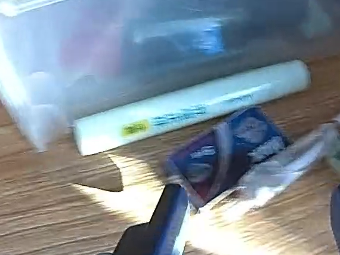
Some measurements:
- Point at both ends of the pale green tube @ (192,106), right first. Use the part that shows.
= (309,70) and (75,142)
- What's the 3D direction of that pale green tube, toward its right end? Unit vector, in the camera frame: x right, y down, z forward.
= (0.94, -0.30, 0.14)
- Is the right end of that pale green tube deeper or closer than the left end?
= Deeper.
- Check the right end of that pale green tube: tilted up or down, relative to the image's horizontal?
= Up.
